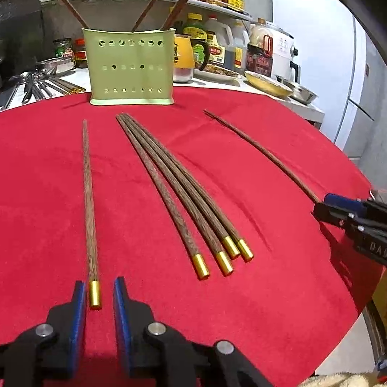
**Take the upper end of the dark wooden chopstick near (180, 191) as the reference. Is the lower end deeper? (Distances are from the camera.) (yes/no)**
No.

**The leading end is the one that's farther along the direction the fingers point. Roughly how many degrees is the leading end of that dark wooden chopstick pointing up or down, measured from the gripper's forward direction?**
Up by 35 deg.

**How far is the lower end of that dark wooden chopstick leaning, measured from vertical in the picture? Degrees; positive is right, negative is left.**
34

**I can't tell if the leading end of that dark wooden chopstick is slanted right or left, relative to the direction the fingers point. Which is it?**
Left.

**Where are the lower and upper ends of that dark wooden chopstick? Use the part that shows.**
(230, 274) and (122, 115)

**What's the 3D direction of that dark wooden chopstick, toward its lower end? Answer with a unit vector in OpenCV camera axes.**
x=0.47, y=0.65, z=-0.60

